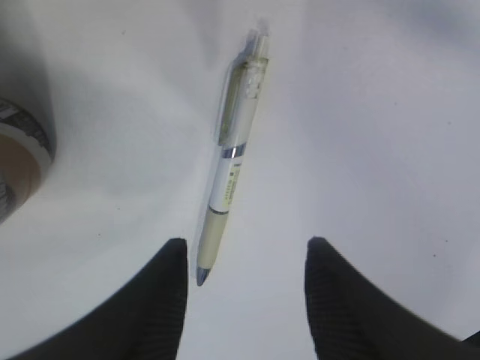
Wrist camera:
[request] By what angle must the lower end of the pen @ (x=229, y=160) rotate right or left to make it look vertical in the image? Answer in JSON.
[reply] {"turn": "right", "degrees": 13}
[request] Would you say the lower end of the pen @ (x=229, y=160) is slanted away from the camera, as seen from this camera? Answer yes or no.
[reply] yes
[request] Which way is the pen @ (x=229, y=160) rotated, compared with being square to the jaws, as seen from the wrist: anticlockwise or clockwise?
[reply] clockwise
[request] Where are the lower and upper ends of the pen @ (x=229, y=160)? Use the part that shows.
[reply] (x=201, y=285) and (x=257, y=33)
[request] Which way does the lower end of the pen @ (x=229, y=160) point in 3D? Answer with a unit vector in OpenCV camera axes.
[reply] x=-0.21, y=0.89, z=0.40
